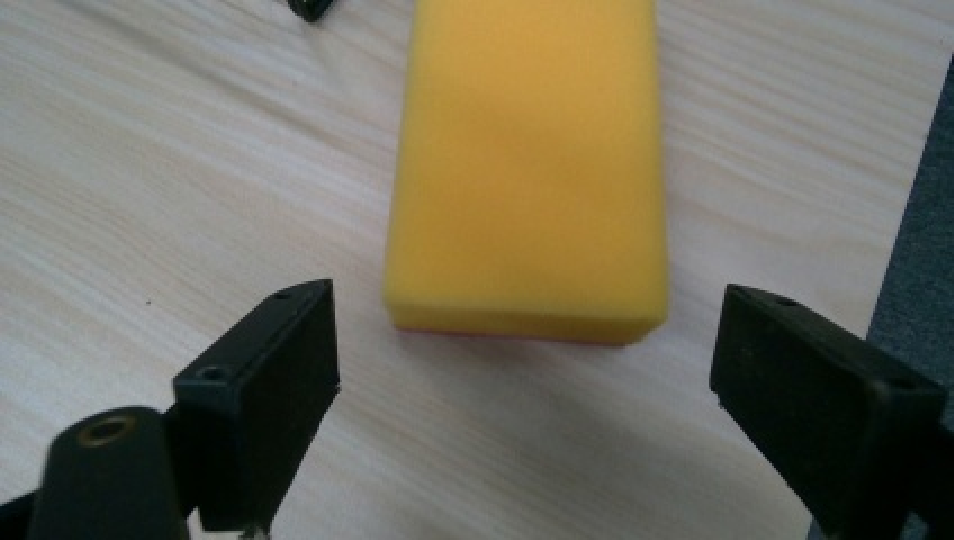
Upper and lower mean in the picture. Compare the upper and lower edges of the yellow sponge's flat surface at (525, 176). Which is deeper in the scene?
the upper edge
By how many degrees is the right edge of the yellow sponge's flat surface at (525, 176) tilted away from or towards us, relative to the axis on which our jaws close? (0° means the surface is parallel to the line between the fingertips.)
away from us by 1 deg
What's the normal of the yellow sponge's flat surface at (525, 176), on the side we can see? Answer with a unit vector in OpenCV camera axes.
(0.02, -0.26, -0.97)
